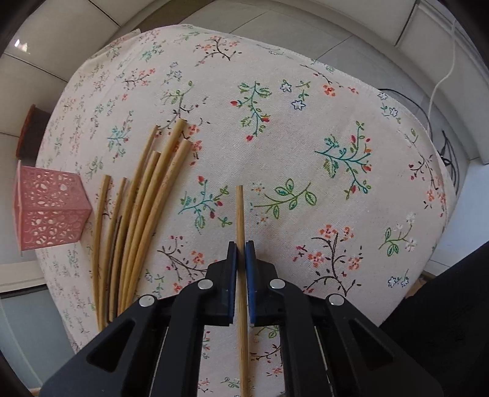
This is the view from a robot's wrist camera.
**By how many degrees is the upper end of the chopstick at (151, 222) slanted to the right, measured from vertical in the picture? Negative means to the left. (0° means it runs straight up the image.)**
20

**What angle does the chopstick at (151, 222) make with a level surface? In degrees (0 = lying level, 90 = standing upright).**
0°

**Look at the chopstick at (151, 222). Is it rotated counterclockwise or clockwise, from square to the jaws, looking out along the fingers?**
CW

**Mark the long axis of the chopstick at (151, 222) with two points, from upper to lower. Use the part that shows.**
(188, 140) and (127, 308)

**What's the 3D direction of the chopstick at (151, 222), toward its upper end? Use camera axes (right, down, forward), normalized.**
[0.45, -0.89, -0.06]

